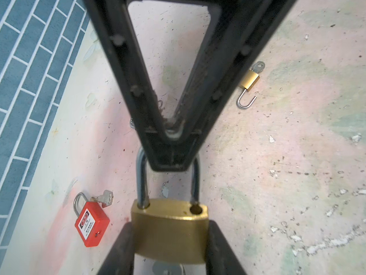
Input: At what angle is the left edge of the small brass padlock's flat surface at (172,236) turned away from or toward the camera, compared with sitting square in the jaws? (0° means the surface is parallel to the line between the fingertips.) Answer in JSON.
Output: {"direction": "away", "degrees": 7}
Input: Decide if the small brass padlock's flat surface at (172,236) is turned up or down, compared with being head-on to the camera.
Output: down
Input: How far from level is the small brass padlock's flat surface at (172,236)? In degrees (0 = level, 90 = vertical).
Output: 48°
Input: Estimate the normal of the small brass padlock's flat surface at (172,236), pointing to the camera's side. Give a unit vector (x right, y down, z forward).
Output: (-0.04, 0.38, -0.92)
